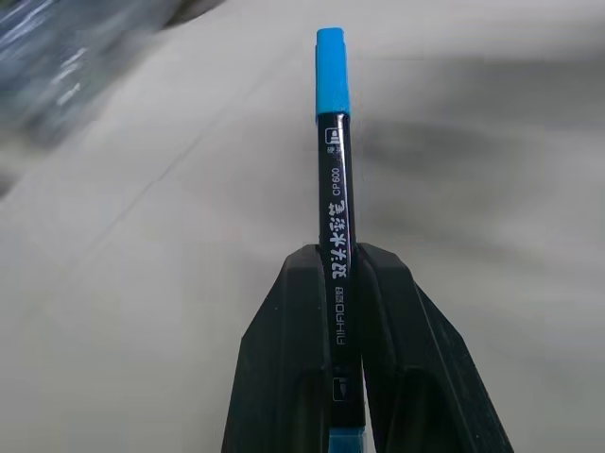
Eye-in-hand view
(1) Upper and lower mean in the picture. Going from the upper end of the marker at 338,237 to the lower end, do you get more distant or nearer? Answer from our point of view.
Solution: Nearer.
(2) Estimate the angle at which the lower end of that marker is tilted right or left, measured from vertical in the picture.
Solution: 3° right.
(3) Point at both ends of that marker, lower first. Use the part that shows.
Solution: 348,452 and 328,28
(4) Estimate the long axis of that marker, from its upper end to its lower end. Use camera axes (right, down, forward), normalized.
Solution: [0.00, 0.91, -0.42]
